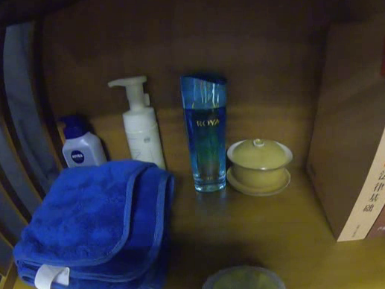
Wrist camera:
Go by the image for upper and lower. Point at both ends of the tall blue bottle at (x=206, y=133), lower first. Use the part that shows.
(x=211, y=192) and (x=204, y=74)
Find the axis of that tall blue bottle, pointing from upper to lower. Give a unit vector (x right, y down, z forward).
[0.09, 0.87, 0.49]
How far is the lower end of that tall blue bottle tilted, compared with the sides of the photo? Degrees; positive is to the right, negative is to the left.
3
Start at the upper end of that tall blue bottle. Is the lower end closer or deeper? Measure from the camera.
Deeper
